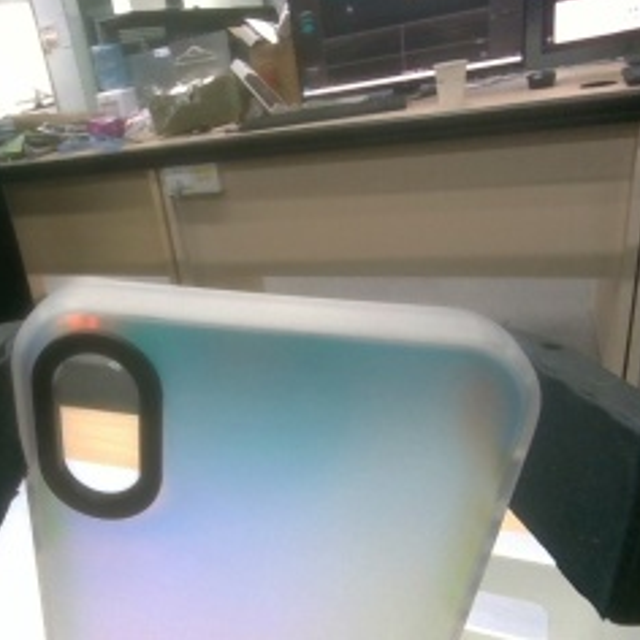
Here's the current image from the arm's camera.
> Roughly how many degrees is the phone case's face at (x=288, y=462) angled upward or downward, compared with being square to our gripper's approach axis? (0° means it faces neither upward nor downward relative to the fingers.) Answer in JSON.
{"direction": "down", "degrees": 4}
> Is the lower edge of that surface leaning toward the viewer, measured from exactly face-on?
Nope
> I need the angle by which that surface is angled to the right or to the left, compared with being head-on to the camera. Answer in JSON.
{"direction": "right", "degrees": 4}
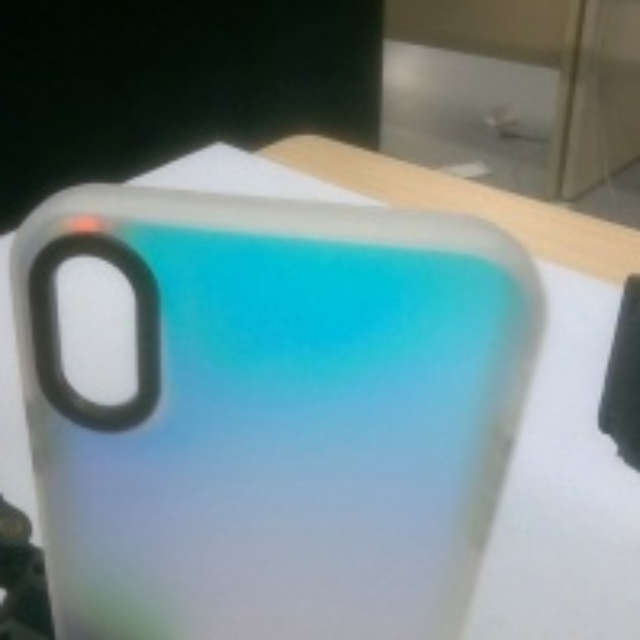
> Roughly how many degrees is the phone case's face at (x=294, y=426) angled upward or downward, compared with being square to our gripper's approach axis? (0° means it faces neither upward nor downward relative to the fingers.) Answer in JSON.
{"direction": "down", "degrees": 7}
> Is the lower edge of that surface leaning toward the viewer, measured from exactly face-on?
Nope
